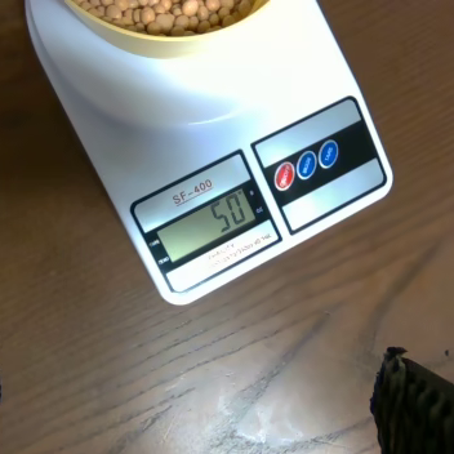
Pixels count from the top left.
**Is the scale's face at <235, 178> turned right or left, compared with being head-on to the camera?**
right

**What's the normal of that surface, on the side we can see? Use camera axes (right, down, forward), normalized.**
x=0.26, y=0.04, z=-0.96

